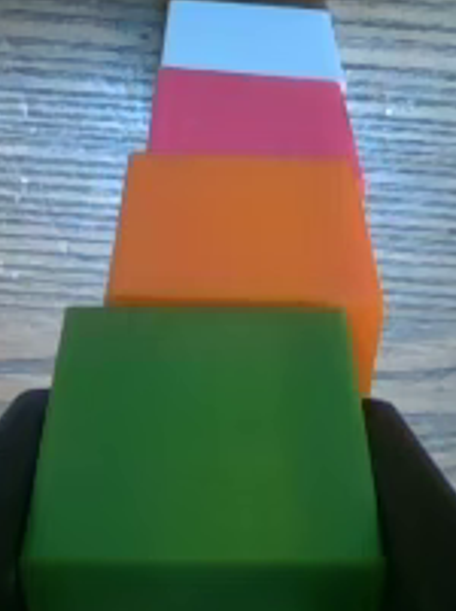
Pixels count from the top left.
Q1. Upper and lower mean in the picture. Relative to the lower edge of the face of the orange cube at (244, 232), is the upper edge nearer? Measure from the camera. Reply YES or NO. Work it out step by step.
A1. Normal (right, down, forward): x=0.03, y=-0.74, z=-0.67
Result: NO

